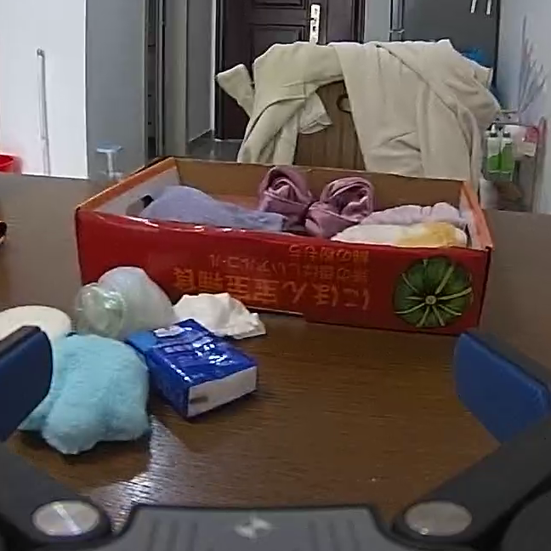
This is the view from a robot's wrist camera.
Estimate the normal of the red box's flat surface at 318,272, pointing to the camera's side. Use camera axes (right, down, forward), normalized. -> [-0.21, 0.41, -0.89]
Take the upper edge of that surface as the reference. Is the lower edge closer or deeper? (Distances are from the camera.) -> deeper
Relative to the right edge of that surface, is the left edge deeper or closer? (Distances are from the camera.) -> deeper
